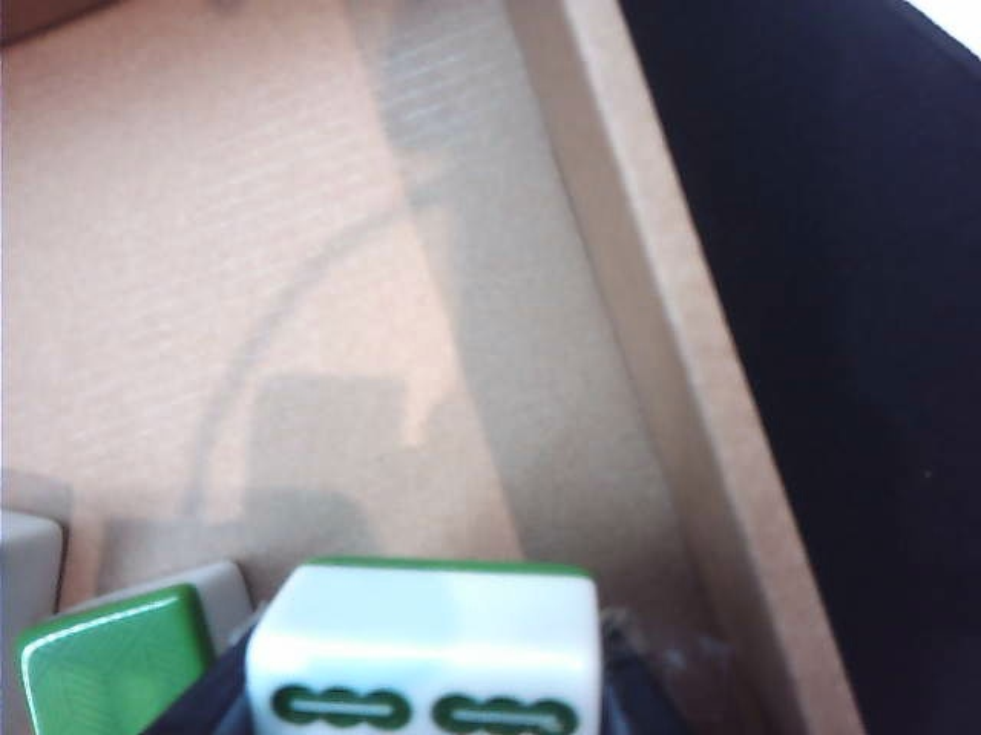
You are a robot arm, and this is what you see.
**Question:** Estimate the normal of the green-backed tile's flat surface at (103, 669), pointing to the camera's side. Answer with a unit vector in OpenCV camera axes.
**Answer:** [-0.11, -0.10, -0.99]

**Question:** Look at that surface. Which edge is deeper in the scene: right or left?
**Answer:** Left.

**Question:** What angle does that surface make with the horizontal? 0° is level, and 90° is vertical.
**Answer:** 5°.

